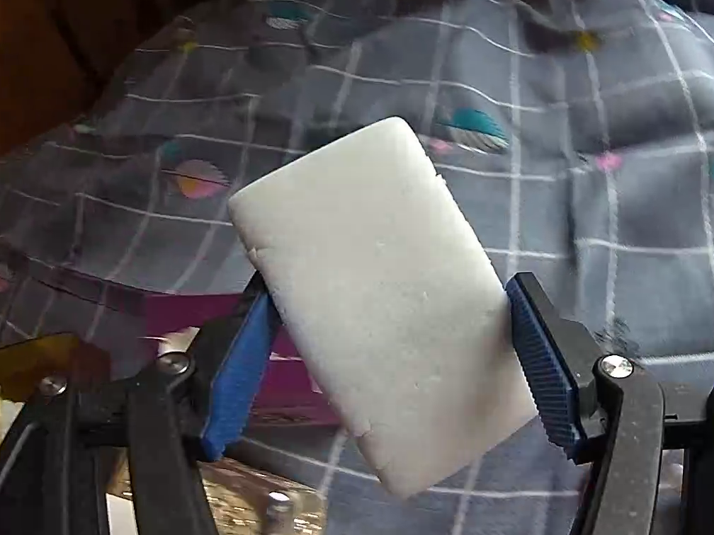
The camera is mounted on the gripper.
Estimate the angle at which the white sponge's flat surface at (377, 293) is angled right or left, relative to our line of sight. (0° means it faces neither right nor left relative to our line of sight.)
5 deg right.
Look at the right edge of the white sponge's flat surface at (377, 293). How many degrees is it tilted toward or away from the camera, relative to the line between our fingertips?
7 deg away.
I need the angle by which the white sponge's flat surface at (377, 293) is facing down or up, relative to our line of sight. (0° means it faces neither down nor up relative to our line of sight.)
4 deg up.
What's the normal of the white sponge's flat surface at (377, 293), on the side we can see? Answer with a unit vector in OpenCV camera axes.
(0.04, -0.13, -0.99)
